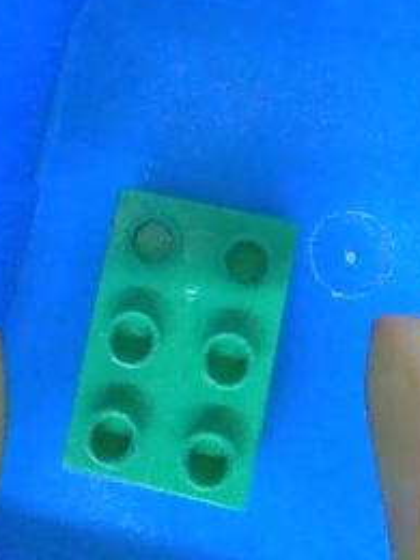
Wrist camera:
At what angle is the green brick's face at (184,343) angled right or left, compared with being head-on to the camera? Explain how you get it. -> Normal (right, down, forward): [-0.06, 0.08, -1.00]
Result: left by 5°
